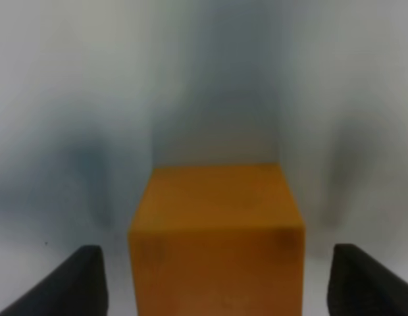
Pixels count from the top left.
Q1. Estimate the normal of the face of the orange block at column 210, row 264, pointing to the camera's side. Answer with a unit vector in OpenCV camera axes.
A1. [-0.02, 0.28, -0.96]

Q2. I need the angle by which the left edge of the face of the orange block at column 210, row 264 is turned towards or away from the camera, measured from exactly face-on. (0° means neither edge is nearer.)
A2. 0 degrees

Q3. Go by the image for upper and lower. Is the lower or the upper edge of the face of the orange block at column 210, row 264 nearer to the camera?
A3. the upper edge

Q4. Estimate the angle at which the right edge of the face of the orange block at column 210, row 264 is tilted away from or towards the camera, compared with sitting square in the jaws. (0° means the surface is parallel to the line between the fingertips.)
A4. 0 degrees

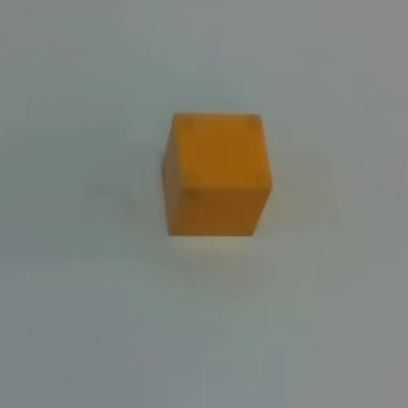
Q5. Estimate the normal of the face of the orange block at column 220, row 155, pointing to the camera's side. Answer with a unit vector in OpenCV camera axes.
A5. [0.12, -0.55, -0.83]

